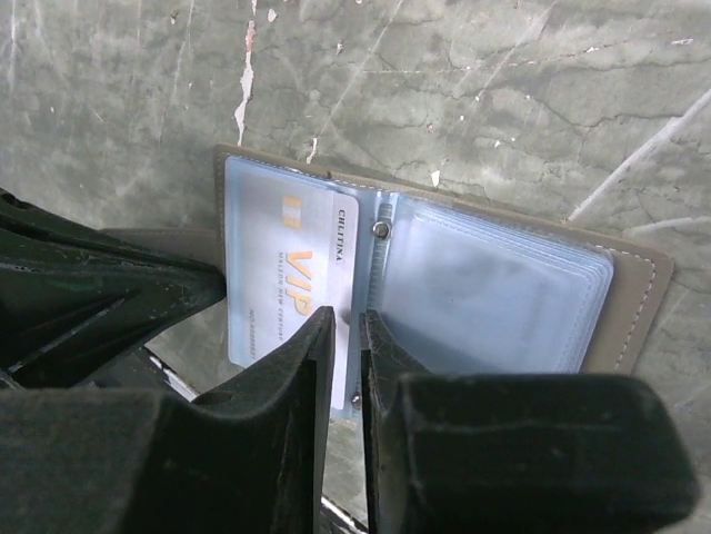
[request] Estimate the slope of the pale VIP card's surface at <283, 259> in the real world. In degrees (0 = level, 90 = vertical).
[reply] 1 deg
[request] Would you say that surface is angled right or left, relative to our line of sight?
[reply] left
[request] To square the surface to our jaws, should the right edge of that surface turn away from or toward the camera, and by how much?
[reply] turn it 33 deg away from the camera
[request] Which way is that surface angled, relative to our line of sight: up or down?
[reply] down
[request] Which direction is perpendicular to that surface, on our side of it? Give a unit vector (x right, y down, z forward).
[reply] [-0.57, 0.27, -0.78]
